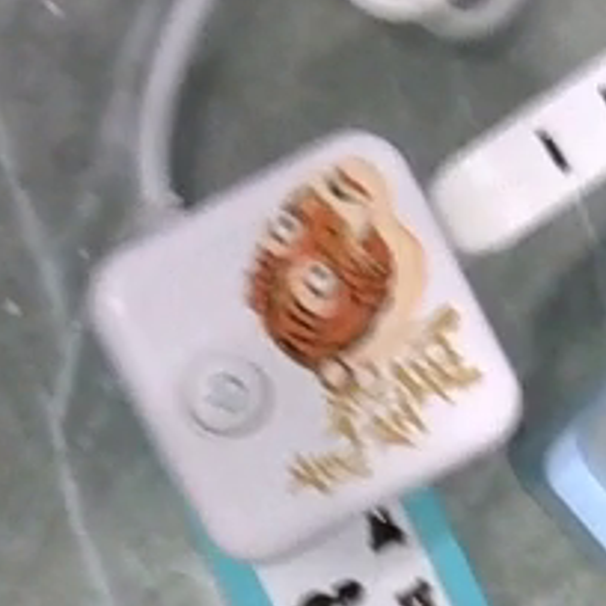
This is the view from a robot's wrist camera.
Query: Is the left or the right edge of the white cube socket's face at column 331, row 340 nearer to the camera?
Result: left
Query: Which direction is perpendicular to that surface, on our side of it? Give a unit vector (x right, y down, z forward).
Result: x=0.13, y=-0.10, z=-0.99
